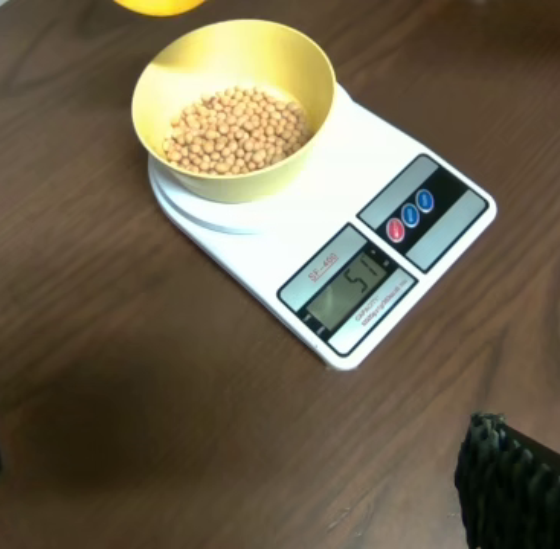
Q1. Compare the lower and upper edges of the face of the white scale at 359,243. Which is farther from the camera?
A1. The upper edge

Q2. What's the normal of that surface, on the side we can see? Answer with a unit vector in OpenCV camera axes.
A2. (0.06, -0.36, -0.93)

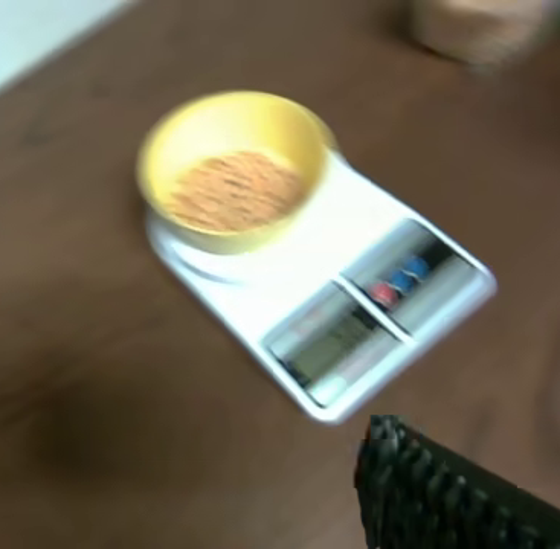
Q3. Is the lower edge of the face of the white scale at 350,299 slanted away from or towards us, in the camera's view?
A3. Towards

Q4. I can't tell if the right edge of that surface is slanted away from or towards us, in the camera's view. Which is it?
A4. Away

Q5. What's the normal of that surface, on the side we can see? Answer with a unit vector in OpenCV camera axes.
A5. (0.12, -0.44, -0.89)

